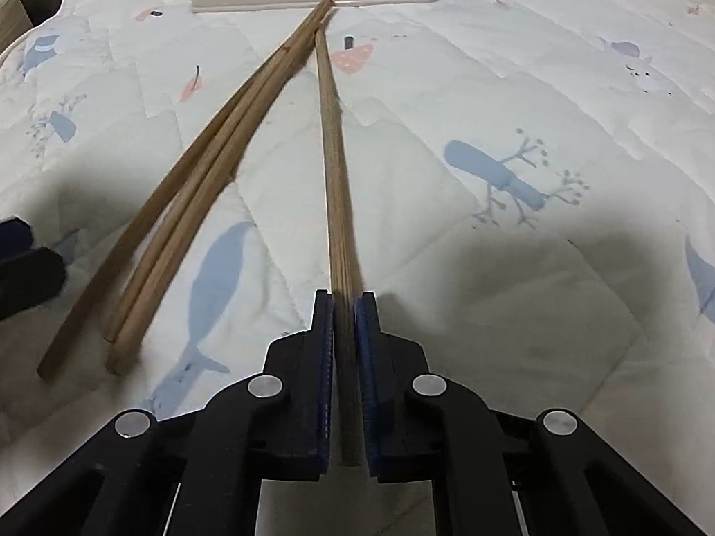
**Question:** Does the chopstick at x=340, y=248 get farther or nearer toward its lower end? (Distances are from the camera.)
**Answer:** Nearer

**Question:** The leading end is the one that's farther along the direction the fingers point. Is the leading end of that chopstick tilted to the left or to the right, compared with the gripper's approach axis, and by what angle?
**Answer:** 4° to the left

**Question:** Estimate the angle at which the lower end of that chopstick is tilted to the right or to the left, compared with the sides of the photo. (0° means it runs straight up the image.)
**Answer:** 4° to the right

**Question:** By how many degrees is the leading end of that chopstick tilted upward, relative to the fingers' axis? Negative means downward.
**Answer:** 35

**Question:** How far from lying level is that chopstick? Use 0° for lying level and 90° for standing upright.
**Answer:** 1°

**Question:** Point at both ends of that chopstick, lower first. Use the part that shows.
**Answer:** x=355, y=465 and x=325, y=30

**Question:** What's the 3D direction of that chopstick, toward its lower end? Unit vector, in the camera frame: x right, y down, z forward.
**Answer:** (0.08, 0.86, -0.50)

